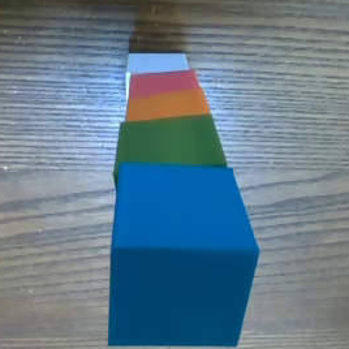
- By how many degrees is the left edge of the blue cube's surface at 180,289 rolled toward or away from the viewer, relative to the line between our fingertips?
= toward the viewer by 1°
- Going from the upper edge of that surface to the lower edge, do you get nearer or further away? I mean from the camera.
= further away
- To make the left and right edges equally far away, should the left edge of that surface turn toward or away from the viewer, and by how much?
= turn it away from the viewer by 2°
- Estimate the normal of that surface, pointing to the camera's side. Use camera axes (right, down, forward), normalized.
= [0.01, 0.47, -0.88]
